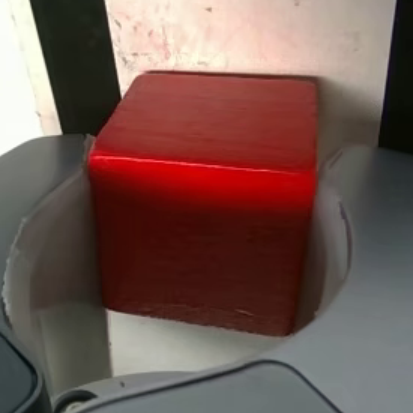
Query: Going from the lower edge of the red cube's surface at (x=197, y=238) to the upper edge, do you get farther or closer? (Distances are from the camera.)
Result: Closer
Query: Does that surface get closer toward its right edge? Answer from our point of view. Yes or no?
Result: Yes
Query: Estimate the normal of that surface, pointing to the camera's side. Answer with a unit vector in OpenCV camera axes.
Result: [-0.12, 0.52, -0.85]
